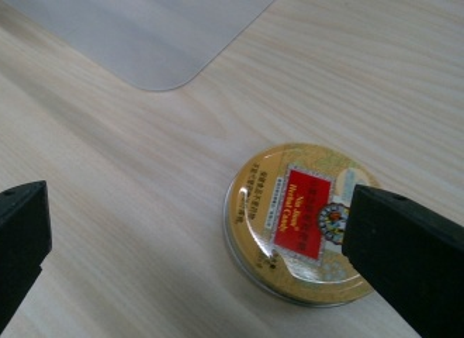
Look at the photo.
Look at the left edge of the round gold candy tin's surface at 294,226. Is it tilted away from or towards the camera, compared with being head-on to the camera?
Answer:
towards
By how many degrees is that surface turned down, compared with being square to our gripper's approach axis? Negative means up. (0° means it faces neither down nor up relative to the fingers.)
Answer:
-44
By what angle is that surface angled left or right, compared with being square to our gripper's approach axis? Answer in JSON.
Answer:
{"direction": "left", "degrees": 3}
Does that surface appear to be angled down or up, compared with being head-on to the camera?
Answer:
up
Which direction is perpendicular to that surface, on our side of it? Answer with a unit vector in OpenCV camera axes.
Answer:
[0.16, -0.43, -0.89]
